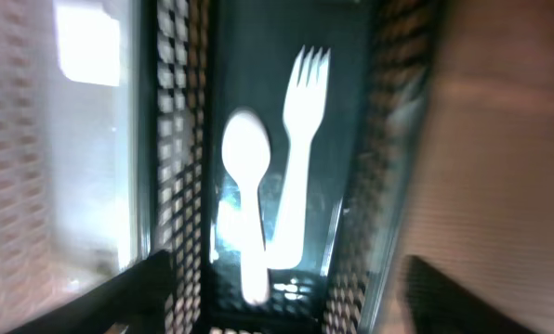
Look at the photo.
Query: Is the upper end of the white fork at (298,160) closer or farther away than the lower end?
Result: Closer
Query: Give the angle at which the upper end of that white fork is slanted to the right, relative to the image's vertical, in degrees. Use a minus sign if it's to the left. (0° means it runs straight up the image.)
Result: 7
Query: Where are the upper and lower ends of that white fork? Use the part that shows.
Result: (311,48) and (285,270)
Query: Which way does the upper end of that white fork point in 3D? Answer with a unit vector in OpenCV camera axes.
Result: [0.09, -0.96, -0.28]
